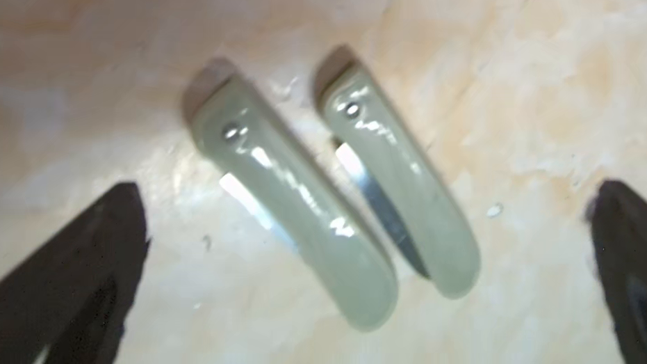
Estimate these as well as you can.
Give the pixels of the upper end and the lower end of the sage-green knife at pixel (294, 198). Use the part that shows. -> (207, 98) and (392, 311)
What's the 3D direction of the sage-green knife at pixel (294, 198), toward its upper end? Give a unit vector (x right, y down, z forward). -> [-0.59, -0.60, -0.53]
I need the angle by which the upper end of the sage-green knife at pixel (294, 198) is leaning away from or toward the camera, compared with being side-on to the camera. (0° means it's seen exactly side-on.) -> Toward the camera by 33°.
